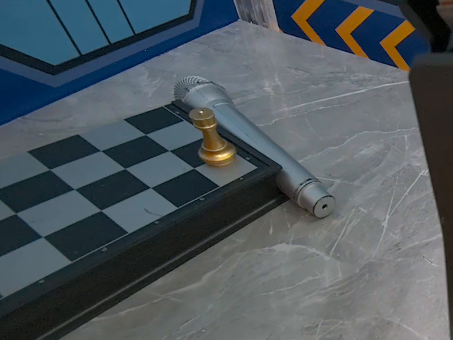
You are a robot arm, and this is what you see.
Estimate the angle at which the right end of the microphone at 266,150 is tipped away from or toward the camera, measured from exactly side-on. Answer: toward by 48 degrees
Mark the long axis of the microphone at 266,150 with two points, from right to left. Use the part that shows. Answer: 330,212 and 187,72
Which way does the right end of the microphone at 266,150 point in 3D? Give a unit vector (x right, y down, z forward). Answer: [0.43, 0.53, -0.73]
